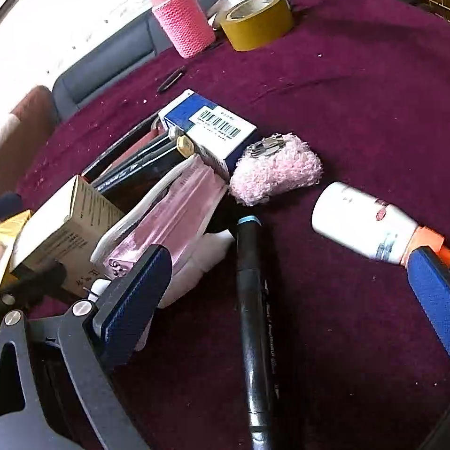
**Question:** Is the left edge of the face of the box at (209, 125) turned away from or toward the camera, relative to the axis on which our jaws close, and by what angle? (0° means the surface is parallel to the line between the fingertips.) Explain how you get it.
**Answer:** Normal (right, down, forward): (-0.20, -0.41, -0.89)
Line between the fingertips: (0.98, 0.03, -0.22)
Result: 1 degree away

